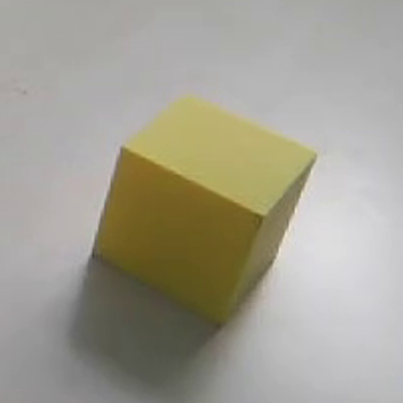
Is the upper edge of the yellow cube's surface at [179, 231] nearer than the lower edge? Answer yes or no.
yes
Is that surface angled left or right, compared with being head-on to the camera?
left
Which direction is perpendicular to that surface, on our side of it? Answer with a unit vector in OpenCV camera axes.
x=-0.44, y=0.48, z=-0.76
